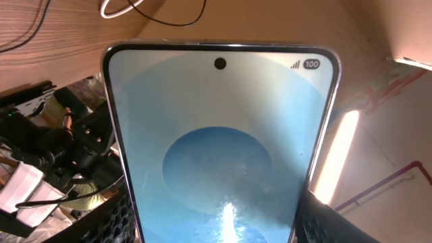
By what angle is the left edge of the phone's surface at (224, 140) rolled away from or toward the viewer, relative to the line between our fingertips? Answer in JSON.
{"direction": "away", "degrees": 1}
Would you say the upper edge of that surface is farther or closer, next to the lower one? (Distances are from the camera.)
closer
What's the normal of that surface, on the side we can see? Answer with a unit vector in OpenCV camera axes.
[-0.01, 0.41, -0.91]
